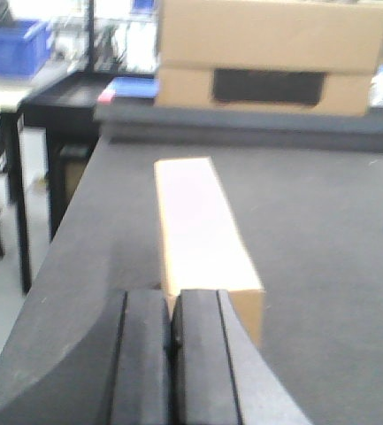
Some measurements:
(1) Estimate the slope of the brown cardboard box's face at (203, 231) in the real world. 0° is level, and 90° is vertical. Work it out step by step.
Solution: Normal (right, down, forward): x=0.05, y=-0.89, z=-0.45
Up: x=0.07, y=-0.89, z=-0.46
Result: 1°
